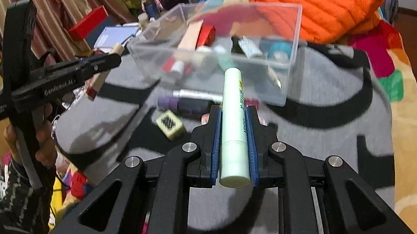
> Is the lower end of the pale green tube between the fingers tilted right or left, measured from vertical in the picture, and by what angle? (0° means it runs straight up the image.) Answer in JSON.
{"direction": "right", "degrees": 1}
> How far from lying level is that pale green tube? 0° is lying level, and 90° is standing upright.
11°
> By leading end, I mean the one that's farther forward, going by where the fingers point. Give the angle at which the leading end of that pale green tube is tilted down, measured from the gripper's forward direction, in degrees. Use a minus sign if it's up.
-13
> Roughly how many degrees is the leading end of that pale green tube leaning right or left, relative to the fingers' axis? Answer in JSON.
{"direction": "none", "degrees": 0}
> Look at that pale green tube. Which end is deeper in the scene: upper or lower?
Upper
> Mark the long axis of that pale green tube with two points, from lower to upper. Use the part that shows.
<233, 188> and <232, 67>
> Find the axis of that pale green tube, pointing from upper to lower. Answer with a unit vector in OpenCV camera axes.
(-0.10, 0.69, -0.72)
